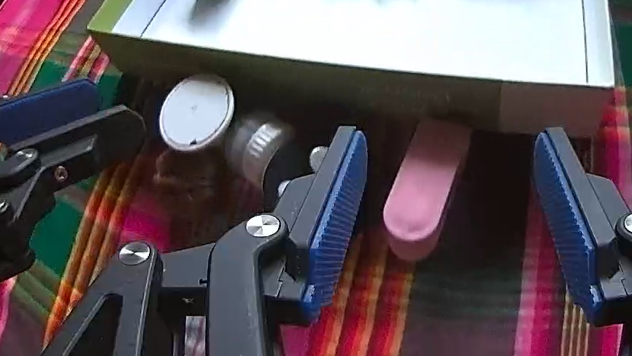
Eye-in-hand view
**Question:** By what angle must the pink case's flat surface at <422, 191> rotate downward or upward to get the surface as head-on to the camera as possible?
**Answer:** Turn it down by 22°.

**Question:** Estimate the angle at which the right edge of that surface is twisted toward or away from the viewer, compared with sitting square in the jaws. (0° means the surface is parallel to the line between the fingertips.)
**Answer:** Toward by 2°.

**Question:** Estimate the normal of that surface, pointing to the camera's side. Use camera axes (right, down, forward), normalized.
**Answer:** x=-0.27, y=-0.40, z=-0.87

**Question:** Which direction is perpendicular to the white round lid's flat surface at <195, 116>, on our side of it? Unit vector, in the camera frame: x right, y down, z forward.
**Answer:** x=-0.30, y=-0.38, z=-0.87

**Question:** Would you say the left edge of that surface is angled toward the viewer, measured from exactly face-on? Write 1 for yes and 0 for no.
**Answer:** 0

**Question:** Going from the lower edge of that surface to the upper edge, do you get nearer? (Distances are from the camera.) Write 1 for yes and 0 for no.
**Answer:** 0

